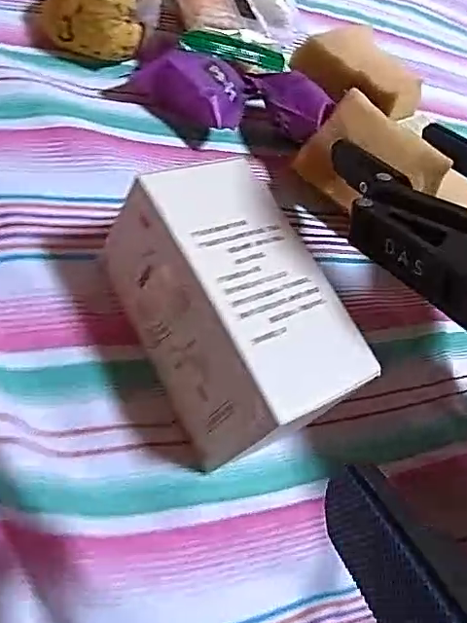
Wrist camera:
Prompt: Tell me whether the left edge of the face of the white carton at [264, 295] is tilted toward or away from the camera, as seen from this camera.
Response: toward the camera

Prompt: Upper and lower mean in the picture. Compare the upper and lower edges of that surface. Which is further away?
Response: the upper edge

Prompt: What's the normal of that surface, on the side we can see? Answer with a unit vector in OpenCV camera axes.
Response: x=0.42, y=-0.48, z=-0.77

